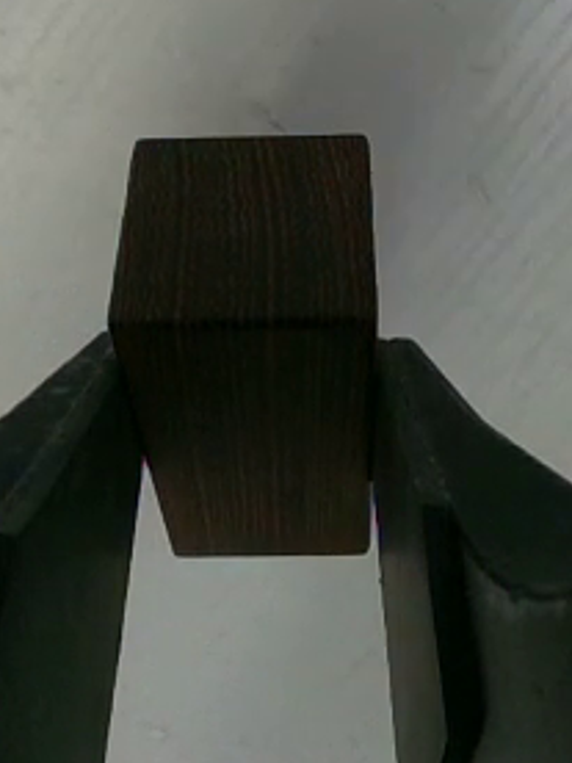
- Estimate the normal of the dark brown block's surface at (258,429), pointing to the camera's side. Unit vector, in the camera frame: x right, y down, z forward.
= [-0.02, 0.80, -0.60]
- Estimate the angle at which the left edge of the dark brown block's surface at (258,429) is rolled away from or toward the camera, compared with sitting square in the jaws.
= 1° away
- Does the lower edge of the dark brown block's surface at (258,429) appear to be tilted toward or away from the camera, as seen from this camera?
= away
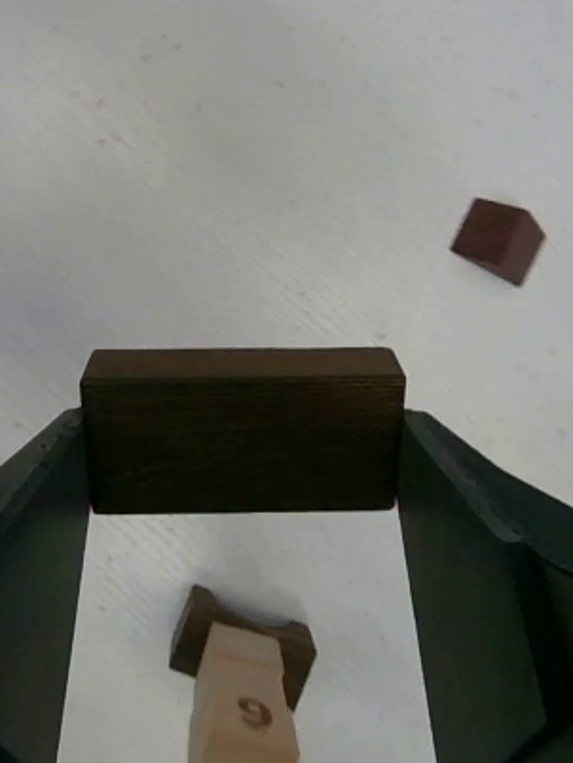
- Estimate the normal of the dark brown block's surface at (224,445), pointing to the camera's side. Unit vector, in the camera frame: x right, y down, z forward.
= [0.08, 0.38, -0.92]
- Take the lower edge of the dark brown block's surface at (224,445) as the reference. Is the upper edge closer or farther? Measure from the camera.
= closer
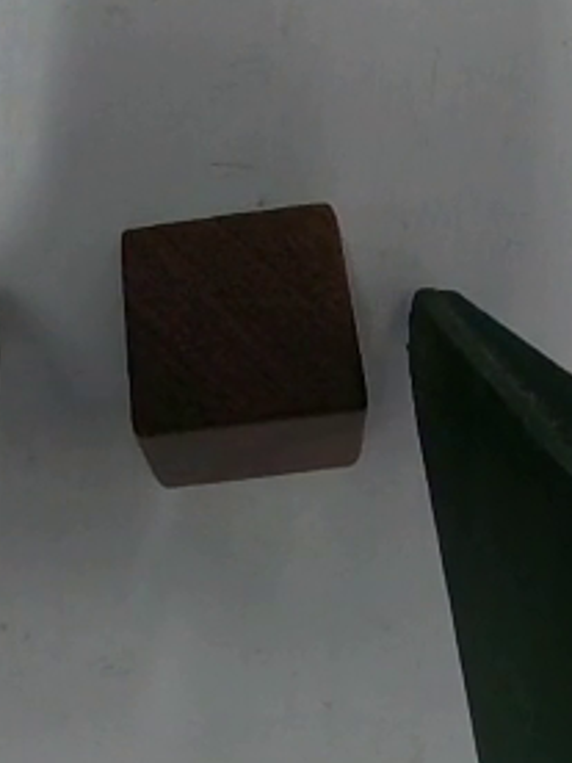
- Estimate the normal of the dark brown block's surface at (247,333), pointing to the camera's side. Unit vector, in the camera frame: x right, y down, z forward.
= [-0.02, -0.12, -0.99]
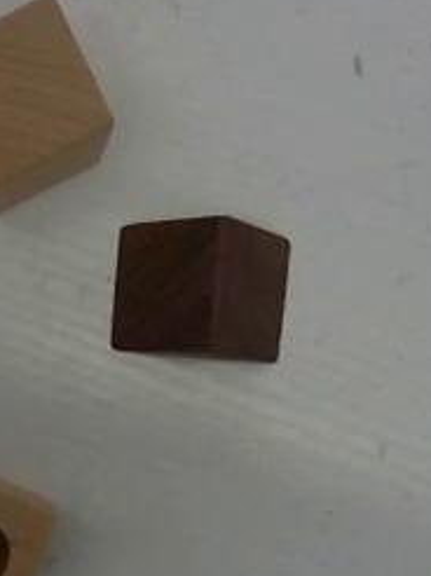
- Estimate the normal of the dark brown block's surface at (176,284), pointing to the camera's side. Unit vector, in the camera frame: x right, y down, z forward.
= [-0.10, -0.11, -0.99]
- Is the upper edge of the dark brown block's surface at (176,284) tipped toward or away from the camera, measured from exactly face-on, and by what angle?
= 7° away
